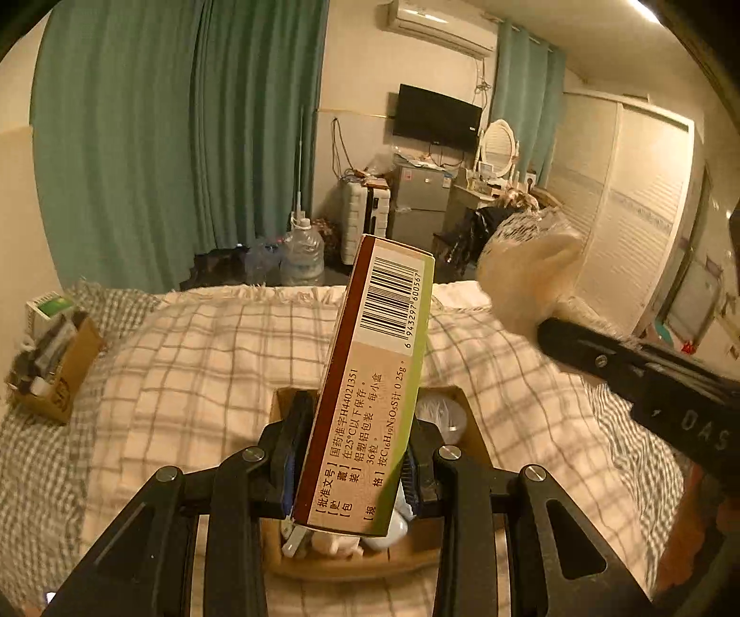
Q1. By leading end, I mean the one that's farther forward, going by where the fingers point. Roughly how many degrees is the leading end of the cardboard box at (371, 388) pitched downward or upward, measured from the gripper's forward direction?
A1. 56 degrees up

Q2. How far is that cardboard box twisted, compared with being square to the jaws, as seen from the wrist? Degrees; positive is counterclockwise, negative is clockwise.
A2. -15

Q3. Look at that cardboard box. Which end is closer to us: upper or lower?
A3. Lower

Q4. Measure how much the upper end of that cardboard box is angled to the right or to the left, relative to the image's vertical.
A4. 12 degrees right

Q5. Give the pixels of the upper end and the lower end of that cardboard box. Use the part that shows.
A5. (398, 240) and (337, 533)

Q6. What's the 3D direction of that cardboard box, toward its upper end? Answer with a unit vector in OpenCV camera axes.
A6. [0.19, -0.90, 0.39]

